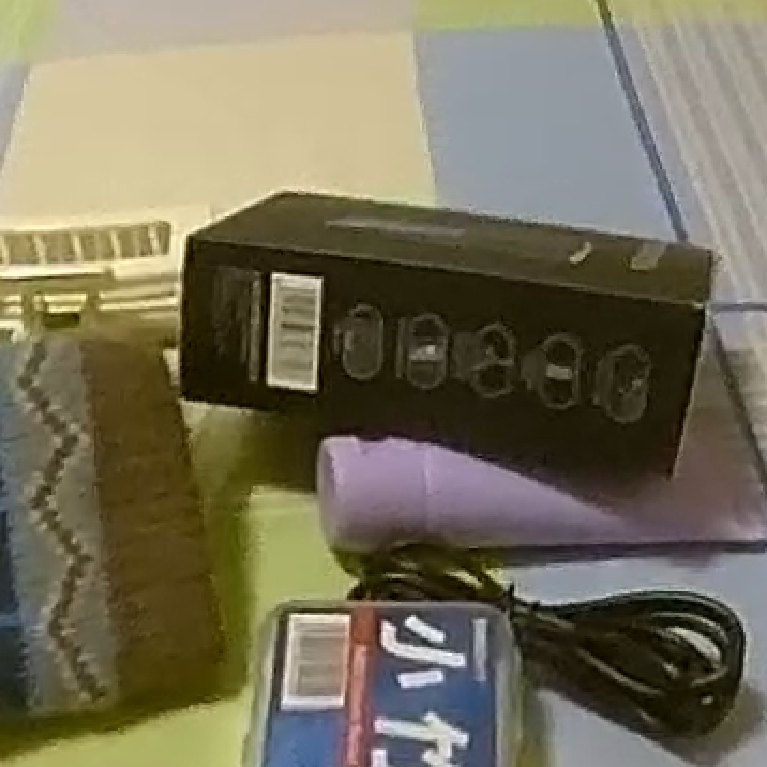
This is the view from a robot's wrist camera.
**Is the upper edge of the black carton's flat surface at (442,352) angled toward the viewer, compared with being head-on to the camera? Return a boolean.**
true

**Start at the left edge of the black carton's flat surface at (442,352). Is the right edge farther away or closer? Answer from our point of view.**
closer

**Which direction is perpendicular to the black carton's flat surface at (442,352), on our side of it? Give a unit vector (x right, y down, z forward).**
[-0.24, 0.21, -0.95]

